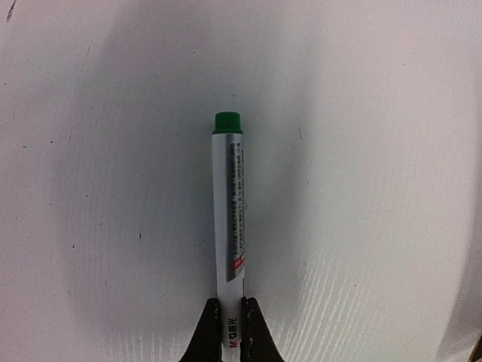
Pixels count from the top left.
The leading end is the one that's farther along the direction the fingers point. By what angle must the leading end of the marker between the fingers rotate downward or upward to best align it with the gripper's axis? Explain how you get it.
Ends: upper column 227, row 111; lower column 232, row 361
Axis, lower to upper (right, down, forward): [-0.01, -1.00, -0.03]
Fingers: [-0.02, -0.45, 0.89]
Result: turn it down by 65°
